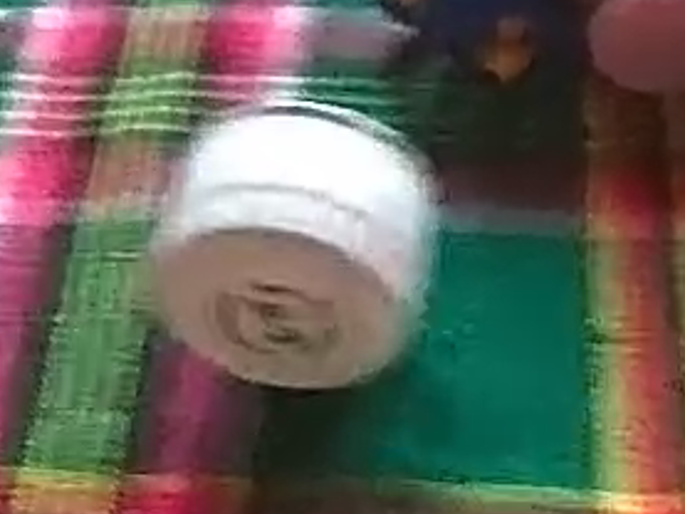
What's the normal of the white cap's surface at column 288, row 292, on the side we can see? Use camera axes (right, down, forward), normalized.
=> x=-0.19, y=0.66, z=-0.73
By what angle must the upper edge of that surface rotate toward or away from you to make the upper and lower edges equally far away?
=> Turn it 44 degrees away from me
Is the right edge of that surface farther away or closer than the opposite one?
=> Closer
